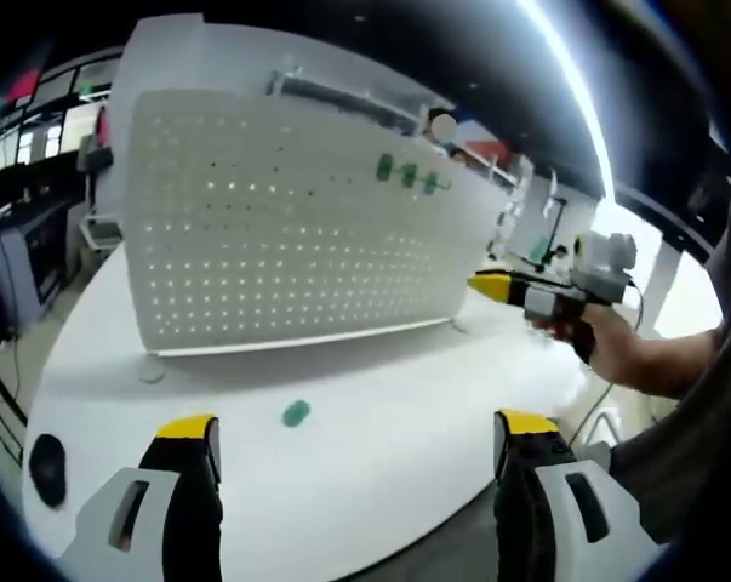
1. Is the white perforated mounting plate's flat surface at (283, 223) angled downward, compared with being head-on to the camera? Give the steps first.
Normal (right, down, forward): (0.51, 0.50, -0.70)
Result: Yes.
